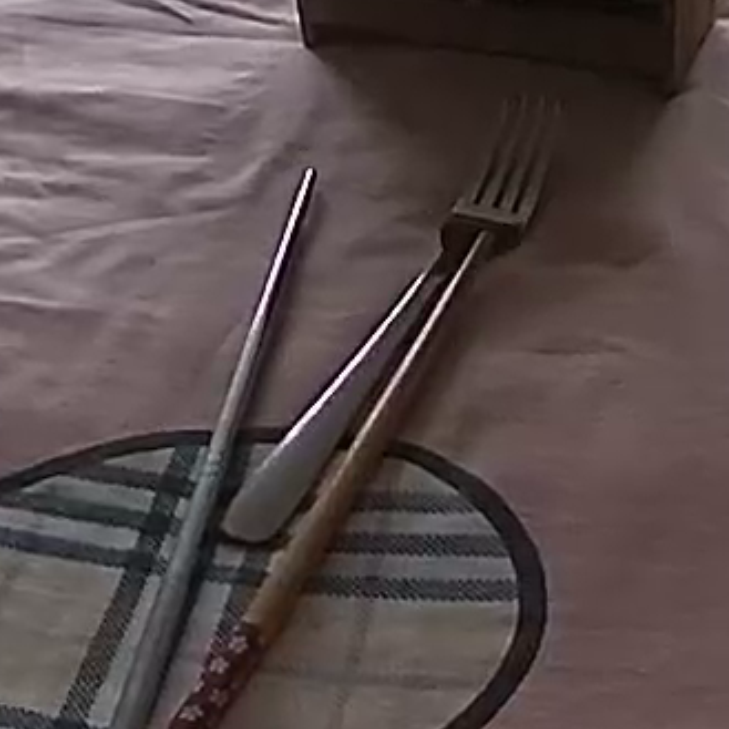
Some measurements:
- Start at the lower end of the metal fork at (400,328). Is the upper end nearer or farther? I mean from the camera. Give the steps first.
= Ends: upper (565,109); lower (227,538)
Axis, lower to upper (right, down, forward): (0.47, -0.62, 0.63)
Result: Farther
